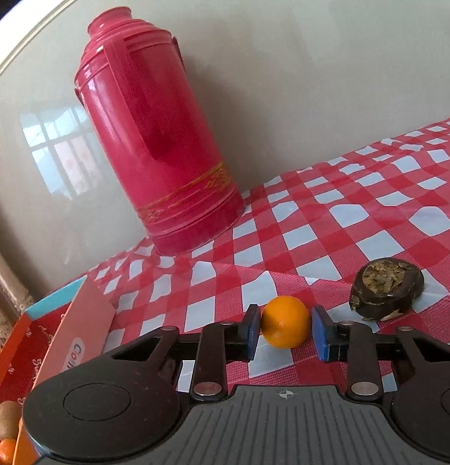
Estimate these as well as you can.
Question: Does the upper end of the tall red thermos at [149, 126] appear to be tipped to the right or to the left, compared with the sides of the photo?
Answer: Left.

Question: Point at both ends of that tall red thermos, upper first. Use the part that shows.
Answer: [101, 12] and [211, 239]

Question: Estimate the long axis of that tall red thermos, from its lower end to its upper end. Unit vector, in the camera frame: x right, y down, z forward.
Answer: x=-0.44, y=-0.78, z=-0.44

